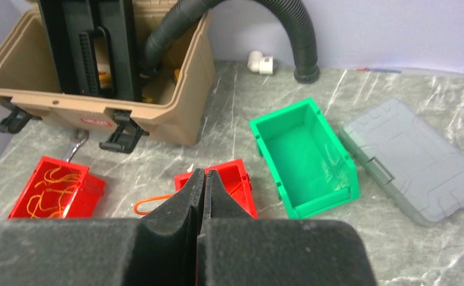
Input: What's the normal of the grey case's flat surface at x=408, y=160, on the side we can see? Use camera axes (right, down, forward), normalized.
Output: (-0.16, -0.41, -0.90)
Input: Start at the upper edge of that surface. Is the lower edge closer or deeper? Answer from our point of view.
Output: closer
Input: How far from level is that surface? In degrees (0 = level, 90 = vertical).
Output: 1 degree
